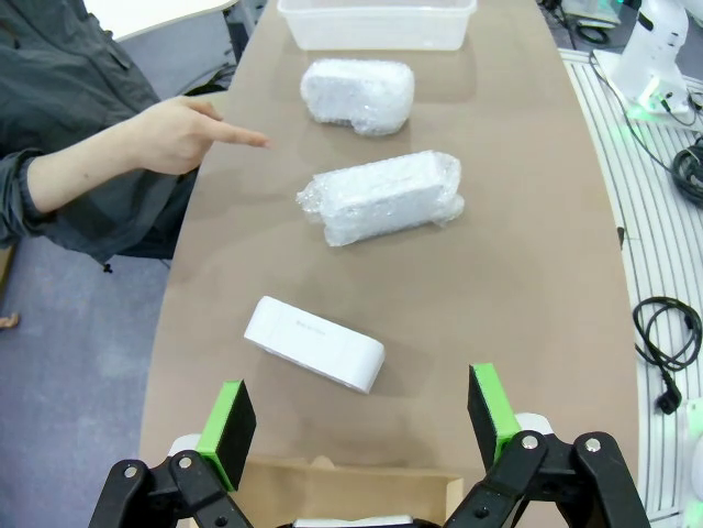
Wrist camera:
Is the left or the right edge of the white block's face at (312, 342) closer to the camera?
the right edge
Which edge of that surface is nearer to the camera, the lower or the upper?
the lower edge
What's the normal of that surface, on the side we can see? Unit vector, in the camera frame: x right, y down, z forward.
x=-0.10, y=-0.42, z=-0.90
